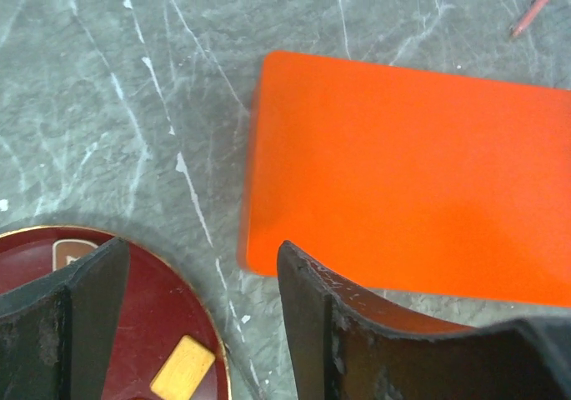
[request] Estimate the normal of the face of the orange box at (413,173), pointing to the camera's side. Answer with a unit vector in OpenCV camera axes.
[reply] (0.25, -0.18, -0.95)
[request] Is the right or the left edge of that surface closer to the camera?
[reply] The left edge.
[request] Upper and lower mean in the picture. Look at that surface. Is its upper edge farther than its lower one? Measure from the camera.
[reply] Yes.
